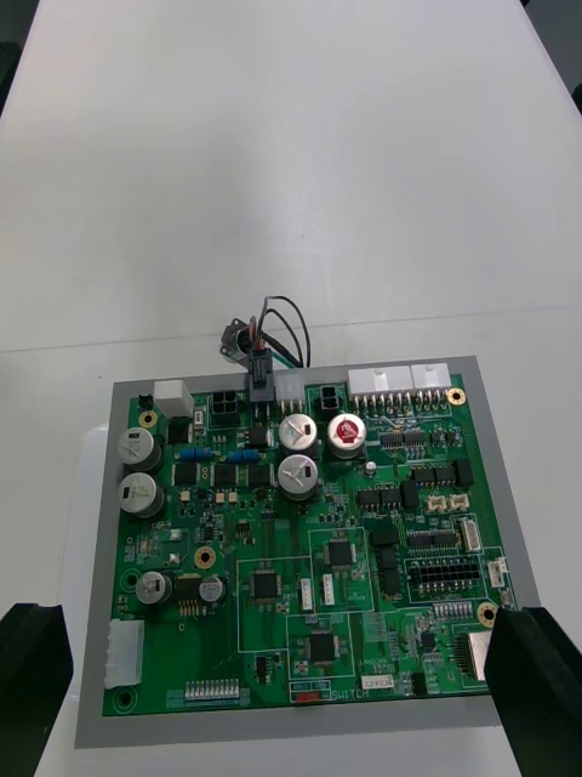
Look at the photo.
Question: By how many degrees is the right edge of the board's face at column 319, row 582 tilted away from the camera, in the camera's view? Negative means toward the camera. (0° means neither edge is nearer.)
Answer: 0

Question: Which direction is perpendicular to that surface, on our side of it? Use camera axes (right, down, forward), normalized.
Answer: (-0.05, -0.43, -0.90)

